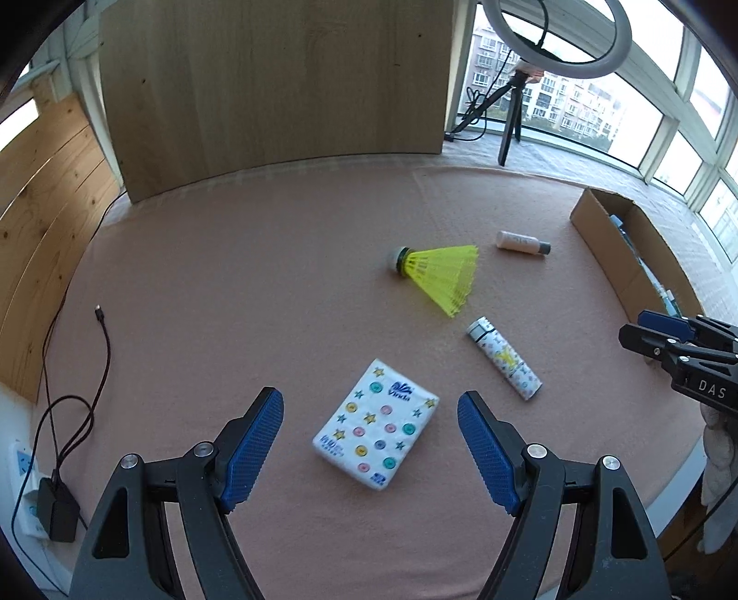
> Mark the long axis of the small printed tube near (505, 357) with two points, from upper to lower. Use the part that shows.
(473, 322) and (535, 393)
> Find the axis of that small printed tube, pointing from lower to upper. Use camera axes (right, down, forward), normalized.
[-0.57, -0.69, 0.44]
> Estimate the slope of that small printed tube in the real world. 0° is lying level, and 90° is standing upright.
0 degrees
